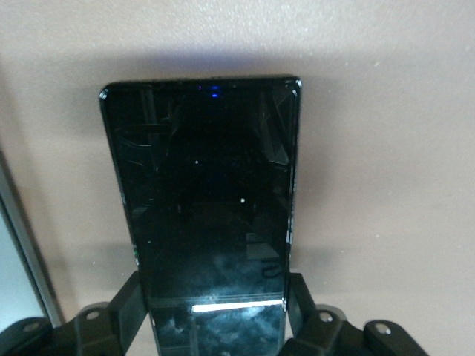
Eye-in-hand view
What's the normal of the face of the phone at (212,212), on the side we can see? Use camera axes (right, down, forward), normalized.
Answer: x=0.03, y=0.41, z=-0.91
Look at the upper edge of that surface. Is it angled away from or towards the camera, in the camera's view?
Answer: Towards.
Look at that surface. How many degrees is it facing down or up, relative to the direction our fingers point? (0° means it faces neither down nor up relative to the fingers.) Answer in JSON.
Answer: {"direction": "down", "degrees": 18}
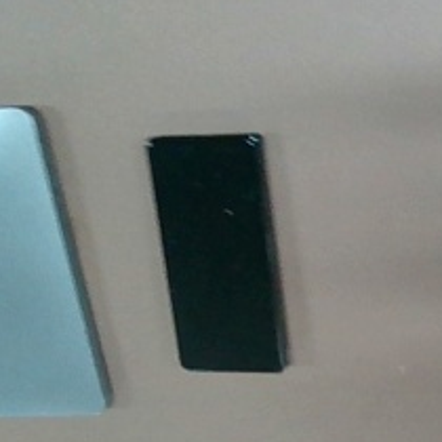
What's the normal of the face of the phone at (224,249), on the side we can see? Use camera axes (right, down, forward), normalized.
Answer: x=-0.38, y=0.28, z=-0.88
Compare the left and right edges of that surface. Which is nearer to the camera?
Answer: Right.
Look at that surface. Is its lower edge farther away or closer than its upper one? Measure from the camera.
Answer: Farther away.
